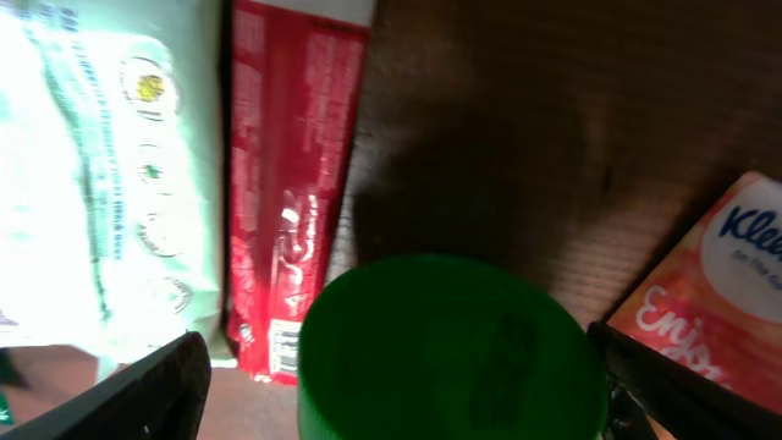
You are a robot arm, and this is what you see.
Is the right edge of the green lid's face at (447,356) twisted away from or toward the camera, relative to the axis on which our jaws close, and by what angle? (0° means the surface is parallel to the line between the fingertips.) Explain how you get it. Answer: Normal (right, down, forward): [0.10, -0.81, -0.57]
Line between the fingertips: [1.00, 0.01, 0.00]
Result: Away by 5°
